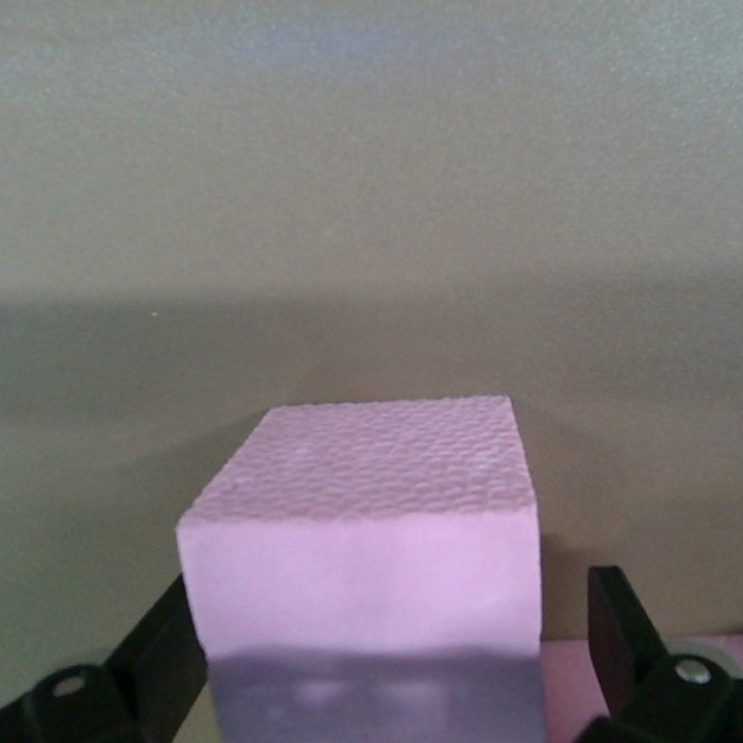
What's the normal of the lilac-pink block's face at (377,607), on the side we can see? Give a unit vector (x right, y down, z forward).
x=-0.14, y=0.28, z=-0.95
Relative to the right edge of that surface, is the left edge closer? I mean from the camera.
No.
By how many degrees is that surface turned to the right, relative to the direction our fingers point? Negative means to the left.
-2
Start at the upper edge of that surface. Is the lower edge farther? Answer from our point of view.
Yes.
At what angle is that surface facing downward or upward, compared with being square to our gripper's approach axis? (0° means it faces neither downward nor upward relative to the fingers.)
Down by 7 degrees.
